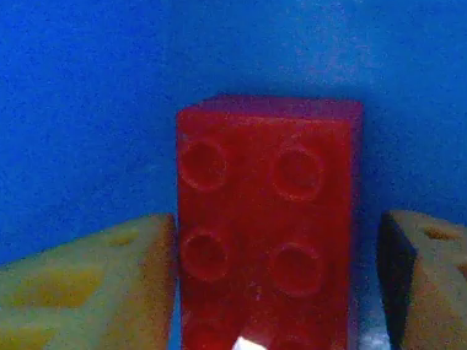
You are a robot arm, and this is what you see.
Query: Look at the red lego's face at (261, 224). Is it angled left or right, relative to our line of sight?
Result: left
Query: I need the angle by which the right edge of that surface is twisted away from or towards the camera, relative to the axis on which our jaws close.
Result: 13° towards the camera
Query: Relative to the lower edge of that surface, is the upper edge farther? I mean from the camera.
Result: no
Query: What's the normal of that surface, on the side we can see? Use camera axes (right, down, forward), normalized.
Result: x=-0.30, y=0.29, z=-0.91
